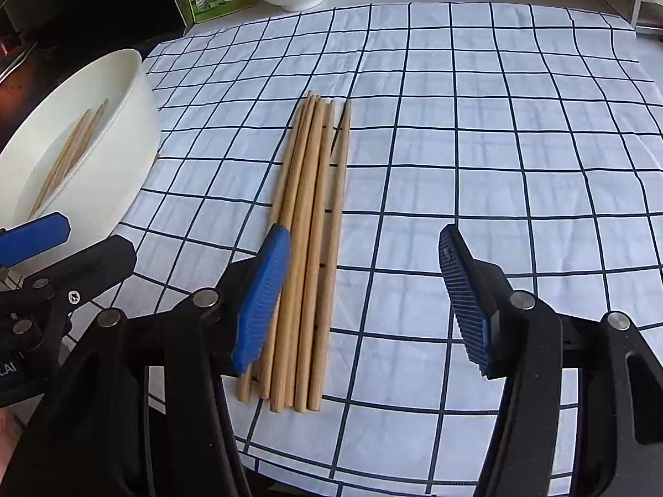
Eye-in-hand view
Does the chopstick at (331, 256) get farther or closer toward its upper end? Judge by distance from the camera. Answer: farther
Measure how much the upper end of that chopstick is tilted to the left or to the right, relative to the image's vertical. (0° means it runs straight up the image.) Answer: 6 deg to the right
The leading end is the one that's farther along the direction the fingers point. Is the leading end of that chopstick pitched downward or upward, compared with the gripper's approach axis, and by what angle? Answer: 34 deg upward
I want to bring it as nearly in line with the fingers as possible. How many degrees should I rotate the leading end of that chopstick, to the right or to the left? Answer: turn it 4 deg to the left
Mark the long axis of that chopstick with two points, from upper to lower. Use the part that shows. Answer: (350, 99) and (315, 410)
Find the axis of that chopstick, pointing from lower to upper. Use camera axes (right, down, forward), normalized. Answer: (0.11, -0.90, 0.42)
